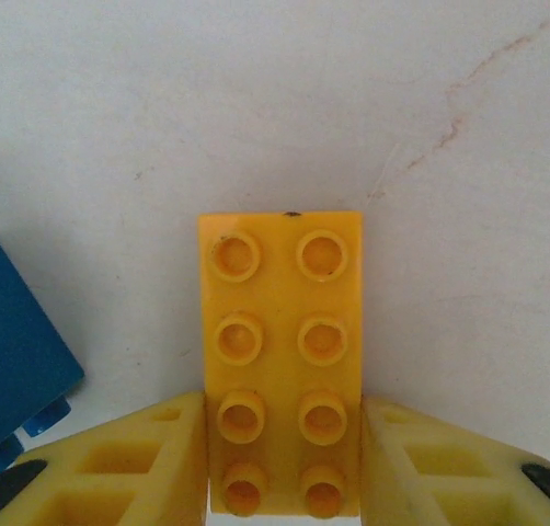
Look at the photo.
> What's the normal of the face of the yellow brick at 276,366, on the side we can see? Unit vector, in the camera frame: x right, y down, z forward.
(-0.06, 0.14, -0.99)
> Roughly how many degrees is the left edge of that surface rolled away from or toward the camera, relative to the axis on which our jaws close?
2 degrees away
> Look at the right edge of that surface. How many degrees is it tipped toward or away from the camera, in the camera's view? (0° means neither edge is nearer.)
3 degrees toward
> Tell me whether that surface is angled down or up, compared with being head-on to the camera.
Down
